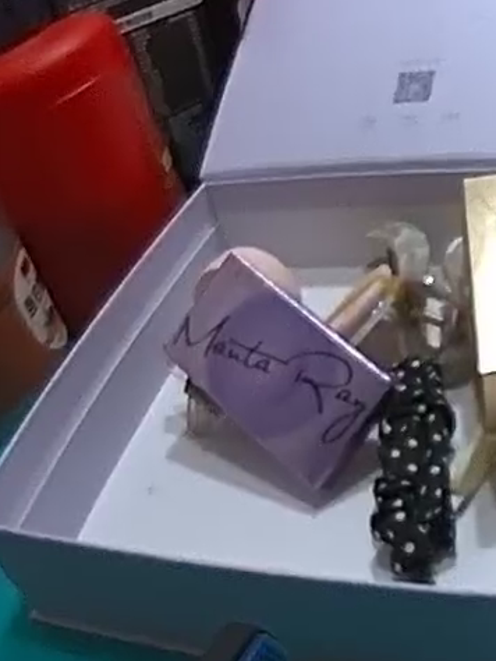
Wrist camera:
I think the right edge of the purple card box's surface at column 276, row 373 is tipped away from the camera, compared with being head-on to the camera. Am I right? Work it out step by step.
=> Normal (right, down, forward): (-0.45, -0.16, -0.88)
Result: No.
